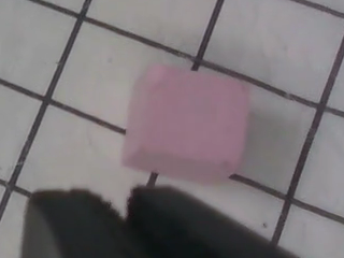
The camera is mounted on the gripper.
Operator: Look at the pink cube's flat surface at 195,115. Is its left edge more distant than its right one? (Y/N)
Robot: N
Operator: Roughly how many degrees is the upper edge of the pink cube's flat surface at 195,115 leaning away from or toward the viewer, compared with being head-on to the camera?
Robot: away by 14°
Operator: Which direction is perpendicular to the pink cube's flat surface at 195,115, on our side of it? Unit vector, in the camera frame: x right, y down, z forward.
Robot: x=0.21, y=-0.22, z=-0.95
